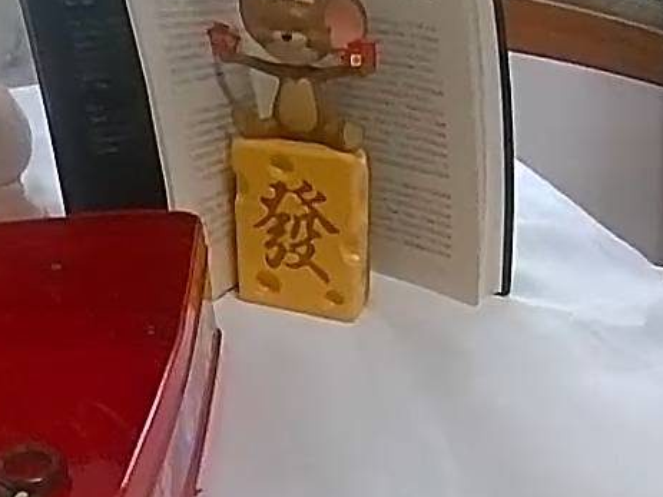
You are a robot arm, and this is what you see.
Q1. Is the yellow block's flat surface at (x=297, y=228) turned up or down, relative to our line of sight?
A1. Down

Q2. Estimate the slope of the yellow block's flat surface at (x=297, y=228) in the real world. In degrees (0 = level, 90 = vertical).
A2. 83 degrees

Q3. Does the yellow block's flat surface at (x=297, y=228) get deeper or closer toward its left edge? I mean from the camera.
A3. Deeper

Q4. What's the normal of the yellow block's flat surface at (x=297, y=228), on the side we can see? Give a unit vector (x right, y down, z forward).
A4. x=-0.21, y=0.21, z=-0.95

